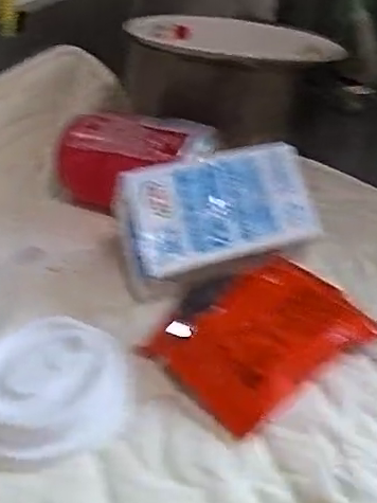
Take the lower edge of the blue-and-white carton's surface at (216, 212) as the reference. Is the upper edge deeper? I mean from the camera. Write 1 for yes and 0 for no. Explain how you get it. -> Normal (right, down, forward): x=0.19, y=-0.35, z=-0.92
Result: 1
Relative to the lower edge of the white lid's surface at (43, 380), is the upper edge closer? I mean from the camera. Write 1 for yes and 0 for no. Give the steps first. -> Normal (right, down, forward): x=0.00, y=-0.82, z=-0.58
Result: 0
